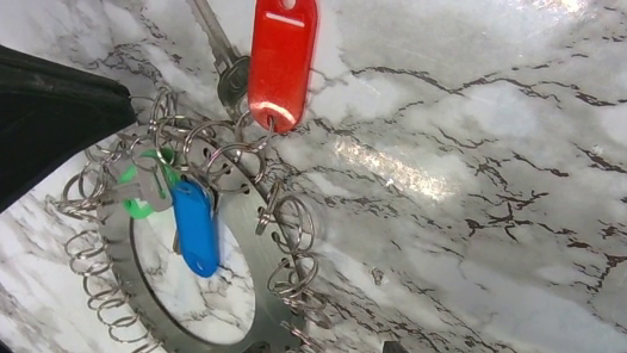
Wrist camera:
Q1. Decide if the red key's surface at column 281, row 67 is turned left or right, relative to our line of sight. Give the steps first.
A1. Normal (right, down, forward): [-0.44, 0.24, -0.87]
Result: Left

